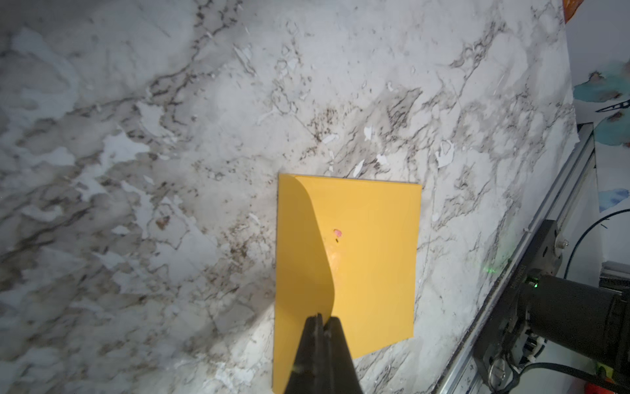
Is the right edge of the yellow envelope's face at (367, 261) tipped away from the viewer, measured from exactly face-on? yep
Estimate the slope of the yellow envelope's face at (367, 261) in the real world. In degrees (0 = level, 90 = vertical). 1°
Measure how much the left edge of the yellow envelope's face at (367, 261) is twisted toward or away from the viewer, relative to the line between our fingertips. toward by 29°
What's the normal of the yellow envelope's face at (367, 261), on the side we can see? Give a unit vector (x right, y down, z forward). x=0.48, y=0.05, z=-0.88
